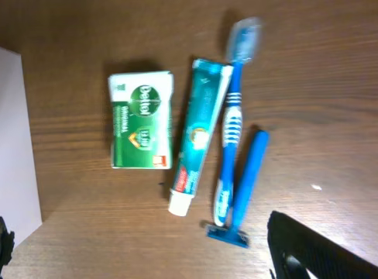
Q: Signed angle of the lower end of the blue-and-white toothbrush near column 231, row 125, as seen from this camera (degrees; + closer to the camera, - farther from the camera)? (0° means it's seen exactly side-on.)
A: -3
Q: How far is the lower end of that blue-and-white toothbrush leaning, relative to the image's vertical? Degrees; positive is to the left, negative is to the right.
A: 6
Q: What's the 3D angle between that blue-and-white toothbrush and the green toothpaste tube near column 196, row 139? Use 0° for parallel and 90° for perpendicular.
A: 11 deg
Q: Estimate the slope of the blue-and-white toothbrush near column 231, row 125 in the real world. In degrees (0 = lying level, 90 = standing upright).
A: 2 deg
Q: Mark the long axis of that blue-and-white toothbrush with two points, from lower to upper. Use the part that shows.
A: column 220, row 226 and column 243, row 18
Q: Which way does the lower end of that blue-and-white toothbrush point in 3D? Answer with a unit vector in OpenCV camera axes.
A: (-0.09, 0.99, 0.12)
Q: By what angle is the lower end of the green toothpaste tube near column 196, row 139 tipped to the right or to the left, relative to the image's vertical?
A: left by 14 deg
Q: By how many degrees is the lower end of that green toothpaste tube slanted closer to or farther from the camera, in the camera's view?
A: 0 deg
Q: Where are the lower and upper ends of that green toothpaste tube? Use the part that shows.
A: column 177, row 215 and column 215, row 61
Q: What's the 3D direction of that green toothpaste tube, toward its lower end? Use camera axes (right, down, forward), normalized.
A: (-0.24, 0.97, 0.00)
